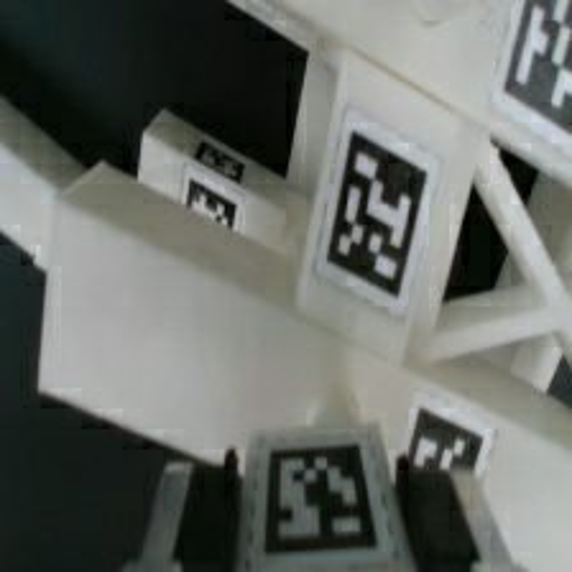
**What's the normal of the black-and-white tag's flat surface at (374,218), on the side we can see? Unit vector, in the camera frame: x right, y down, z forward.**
x=0.01, y=0.31, z=-0.95

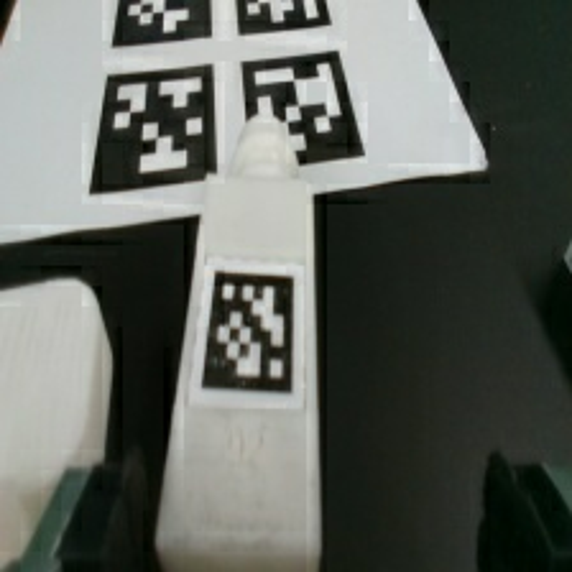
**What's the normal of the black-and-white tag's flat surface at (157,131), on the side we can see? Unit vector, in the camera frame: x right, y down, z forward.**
x=0.01, y=-0.68, z=-0.74

